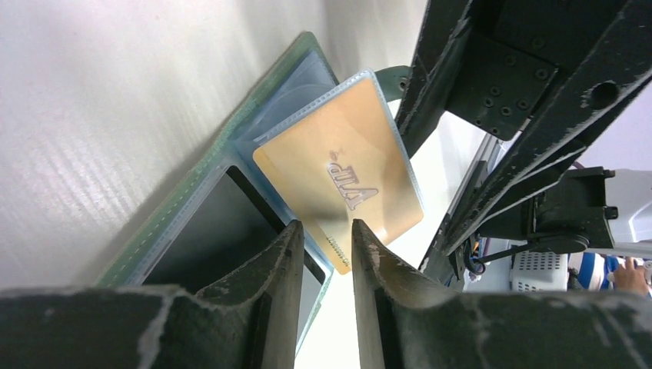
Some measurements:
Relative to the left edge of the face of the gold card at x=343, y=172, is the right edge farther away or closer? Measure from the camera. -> farther away
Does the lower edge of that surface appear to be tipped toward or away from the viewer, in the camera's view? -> away from the viewer
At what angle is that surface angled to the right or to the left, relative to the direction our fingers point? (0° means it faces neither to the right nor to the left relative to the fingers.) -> to the right by 23 degrees
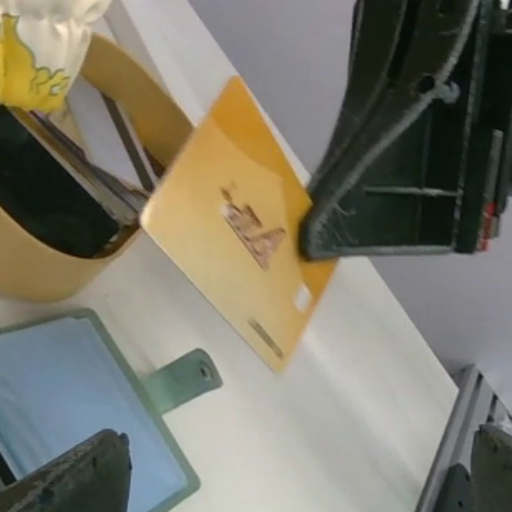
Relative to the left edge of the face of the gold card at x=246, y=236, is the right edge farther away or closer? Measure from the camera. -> farther away
